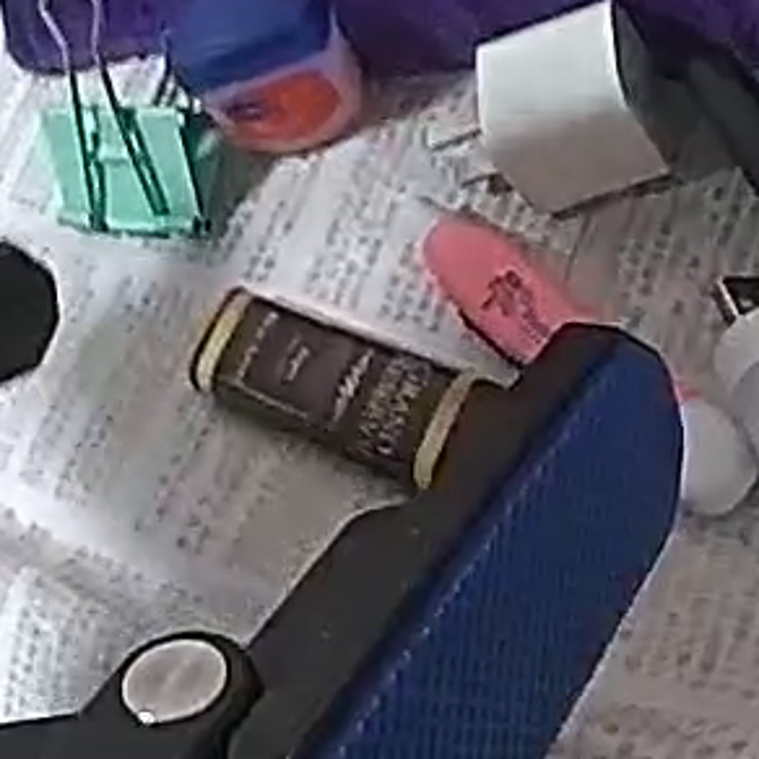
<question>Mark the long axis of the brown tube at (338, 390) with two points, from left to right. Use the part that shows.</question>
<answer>(200, 330) and (479, 445)</answer>
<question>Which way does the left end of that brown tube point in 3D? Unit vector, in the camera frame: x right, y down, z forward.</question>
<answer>(-0.76, -0.25, 0.60)</answer>
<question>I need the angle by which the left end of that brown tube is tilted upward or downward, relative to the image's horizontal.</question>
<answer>up by 22 deg</answer>
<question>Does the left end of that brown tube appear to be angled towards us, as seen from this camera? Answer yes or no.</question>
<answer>no</answer>
